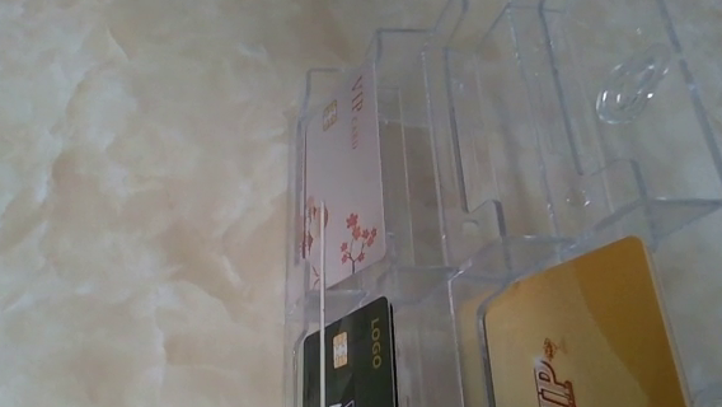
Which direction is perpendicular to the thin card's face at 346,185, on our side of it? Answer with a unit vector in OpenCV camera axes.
[-0.78, -0.30, -0.56]
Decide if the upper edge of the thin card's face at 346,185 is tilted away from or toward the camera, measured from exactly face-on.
Away from the camera
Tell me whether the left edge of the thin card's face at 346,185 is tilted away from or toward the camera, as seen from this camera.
Away from the camera
